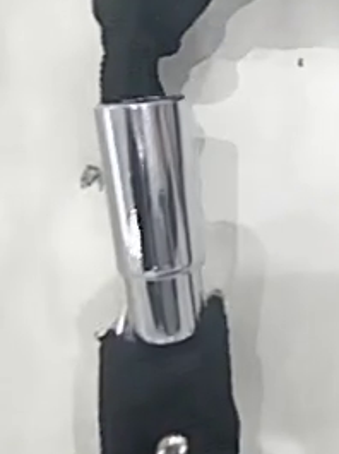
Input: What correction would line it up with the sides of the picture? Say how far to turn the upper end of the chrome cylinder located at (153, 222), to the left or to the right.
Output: Turn it to the right by 7 degrees.
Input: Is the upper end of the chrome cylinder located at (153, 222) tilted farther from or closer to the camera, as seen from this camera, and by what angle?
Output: Closer to the camera by 8 degrees.
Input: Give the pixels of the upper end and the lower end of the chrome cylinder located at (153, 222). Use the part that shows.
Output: (138, 99) and (169, 343)
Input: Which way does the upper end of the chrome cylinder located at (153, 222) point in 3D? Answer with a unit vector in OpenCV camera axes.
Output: (-0.12, -0.98, -0.15)
